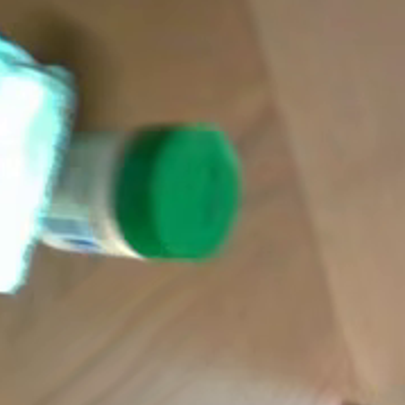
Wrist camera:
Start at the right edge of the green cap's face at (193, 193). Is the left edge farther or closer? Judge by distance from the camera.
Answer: Closer.
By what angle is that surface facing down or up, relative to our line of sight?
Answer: 3° up.
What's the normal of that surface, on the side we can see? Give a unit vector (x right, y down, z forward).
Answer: (0.82, -0.02, -0.58)
